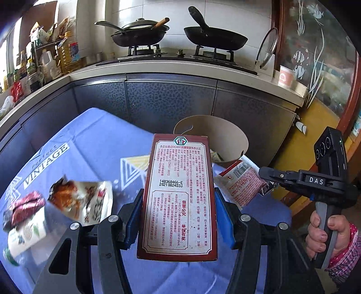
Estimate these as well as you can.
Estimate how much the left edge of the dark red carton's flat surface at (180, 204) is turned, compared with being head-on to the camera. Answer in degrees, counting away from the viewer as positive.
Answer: -3
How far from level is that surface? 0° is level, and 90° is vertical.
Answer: 6°
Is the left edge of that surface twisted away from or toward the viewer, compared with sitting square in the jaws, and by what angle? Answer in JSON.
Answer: {"direction": "toward", "degrees": 2}
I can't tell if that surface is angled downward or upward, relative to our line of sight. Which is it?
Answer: up
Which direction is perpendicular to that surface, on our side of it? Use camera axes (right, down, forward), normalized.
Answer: x=0.05, y=-0.65, z=-0.76
